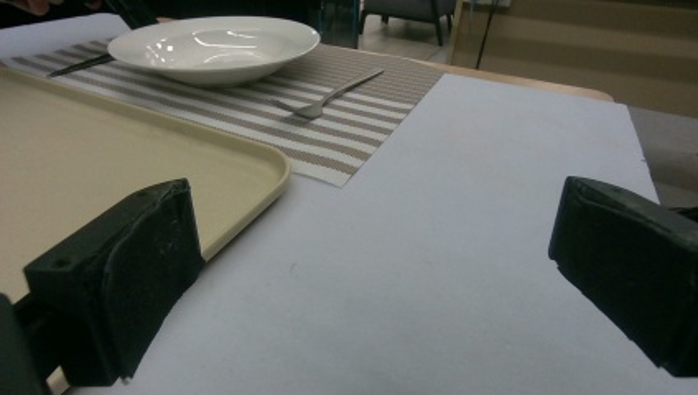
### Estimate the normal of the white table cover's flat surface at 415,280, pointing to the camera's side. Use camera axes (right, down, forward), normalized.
[0.01, -0.80, -0.60]

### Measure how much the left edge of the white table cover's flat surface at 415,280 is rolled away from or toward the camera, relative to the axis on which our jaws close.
0 degrees

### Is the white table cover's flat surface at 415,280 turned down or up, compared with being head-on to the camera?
up

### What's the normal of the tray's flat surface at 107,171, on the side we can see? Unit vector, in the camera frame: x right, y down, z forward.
[0.02, -0.78, -0.63]

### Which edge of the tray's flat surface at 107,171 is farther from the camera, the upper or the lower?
the upper edge

